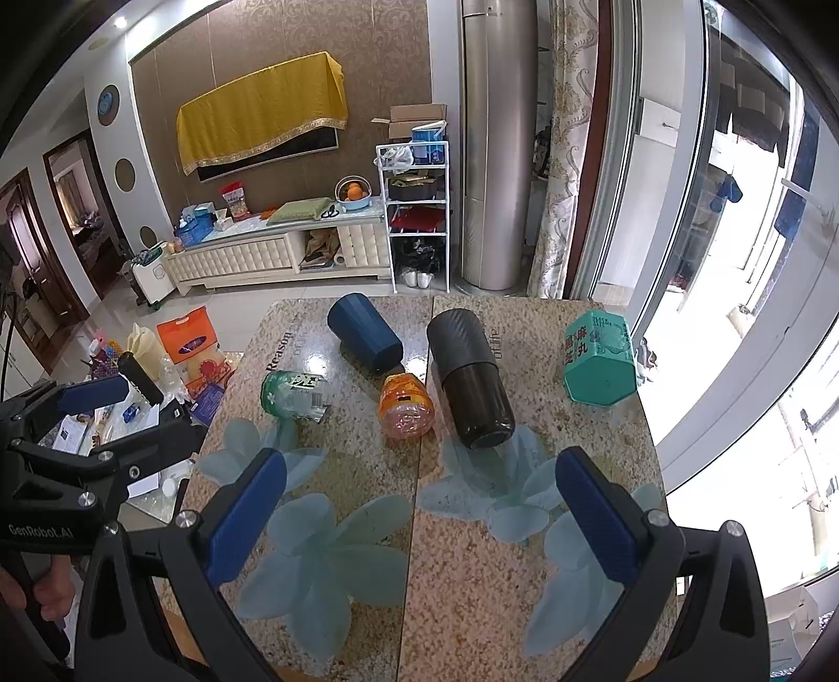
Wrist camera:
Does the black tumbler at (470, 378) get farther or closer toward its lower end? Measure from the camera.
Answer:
closer
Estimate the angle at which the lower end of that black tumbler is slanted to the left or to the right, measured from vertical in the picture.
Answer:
to the right by 16 deg
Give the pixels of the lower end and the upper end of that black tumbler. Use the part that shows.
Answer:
(489, 447) and (449, 309)
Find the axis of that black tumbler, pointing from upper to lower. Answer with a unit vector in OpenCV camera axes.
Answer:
(0.17, 0.80, -0.58)
